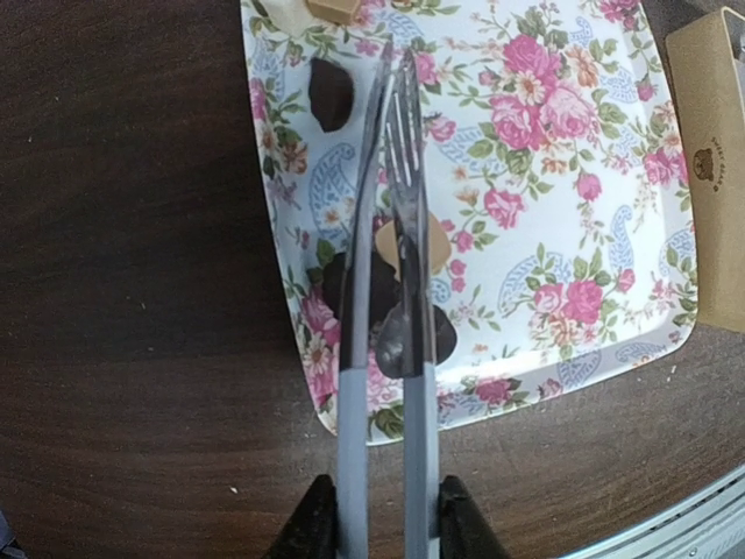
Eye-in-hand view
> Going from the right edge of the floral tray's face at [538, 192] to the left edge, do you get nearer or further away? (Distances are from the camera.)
Nearer.
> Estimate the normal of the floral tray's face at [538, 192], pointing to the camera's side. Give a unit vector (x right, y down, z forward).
(0.09, 0.10, -0.99)
